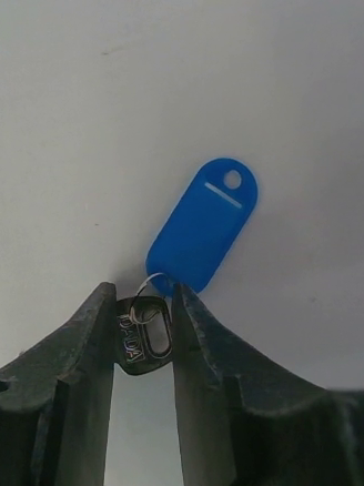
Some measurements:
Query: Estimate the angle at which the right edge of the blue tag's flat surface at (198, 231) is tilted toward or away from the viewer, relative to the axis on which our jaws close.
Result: away by 6°
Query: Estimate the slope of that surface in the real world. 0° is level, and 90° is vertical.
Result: 3°
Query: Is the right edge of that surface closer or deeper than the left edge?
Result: deeper
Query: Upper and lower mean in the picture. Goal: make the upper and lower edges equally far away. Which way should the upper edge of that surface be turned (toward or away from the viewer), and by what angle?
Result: turn it away from the viewer by 1°
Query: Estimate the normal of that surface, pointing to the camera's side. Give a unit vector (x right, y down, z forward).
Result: [0.19, 0.05, -0.98]
